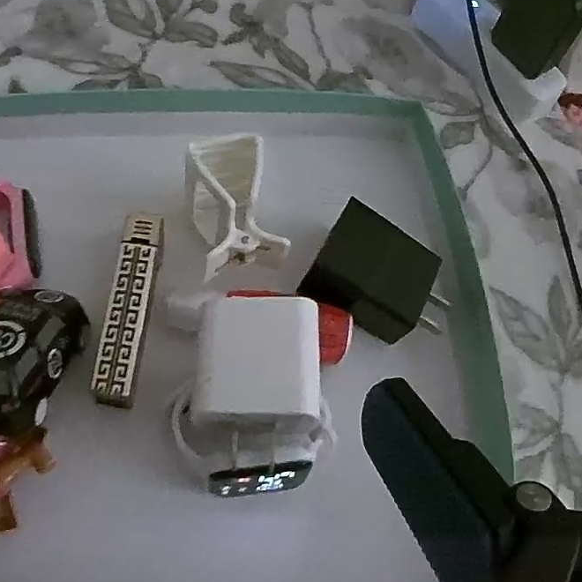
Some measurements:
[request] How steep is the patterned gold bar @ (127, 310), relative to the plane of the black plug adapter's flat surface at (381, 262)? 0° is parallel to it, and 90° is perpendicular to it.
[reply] 4 degrees
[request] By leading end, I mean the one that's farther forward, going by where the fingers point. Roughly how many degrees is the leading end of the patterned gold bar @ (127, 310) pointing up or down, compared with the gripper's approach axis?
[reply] 44 degrees up
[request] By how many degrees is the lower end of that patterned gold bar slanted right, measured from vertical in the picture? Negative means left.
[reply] -12
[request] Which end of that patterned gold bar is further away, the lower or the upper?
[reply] upper
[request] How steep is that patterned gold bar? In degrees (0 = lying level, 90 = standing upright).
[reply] 1 degree
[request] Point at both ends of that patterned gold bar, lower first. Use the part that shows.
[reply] (107, 405) and (147, 214)
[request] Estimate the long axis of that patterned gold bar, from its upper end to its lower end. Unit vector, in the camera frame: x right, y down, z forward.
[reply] [-0.05, 0.91, -0.42]
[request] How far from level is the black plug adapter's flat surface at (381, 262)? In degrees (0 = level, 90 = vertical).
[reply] 6 degrees
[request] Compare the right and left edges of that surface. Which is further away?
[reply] right
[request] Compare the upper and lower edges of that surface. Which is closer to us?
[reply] lower
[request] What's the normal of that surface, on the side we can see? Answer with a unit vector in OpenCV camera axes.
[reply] [0.27, -0.32, -0.91]
